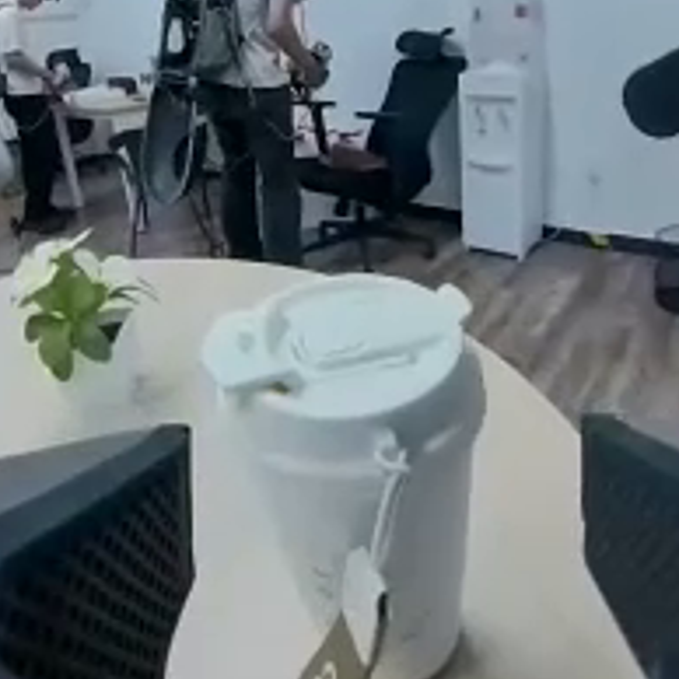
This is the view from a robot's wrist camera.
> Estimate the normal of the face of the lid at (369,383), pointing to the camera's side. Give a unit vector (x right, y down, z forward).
[-0.08, -0.78, -0.62]
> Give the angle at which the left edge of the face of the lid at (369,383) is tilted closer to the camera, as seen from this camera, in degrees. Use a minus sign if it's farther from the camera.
-4
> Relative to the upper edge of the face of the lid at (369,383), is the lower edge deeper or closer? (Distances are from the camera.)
Closer.
